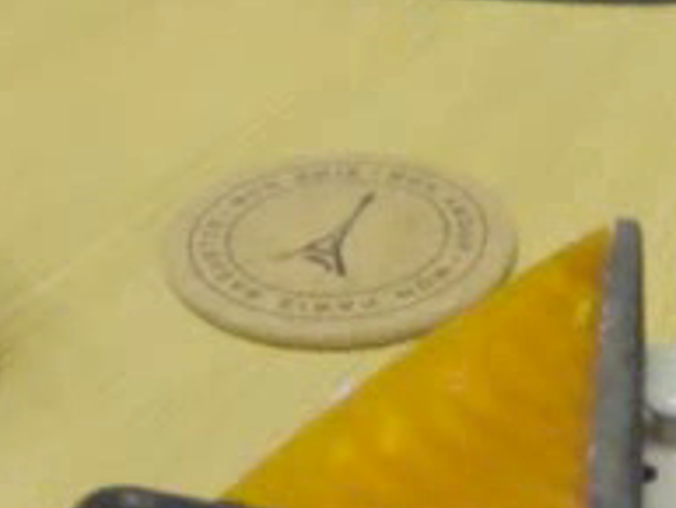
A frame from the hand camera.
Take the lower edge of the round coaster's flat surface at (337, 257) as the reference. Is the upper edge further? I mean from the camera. yes
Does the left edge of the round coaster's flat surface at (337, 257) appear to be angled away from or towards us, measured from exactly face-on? away
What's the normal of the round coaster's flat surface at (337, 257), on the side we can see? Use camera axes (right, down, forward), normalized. x=-0.14, y=-0.80, z=-0.58
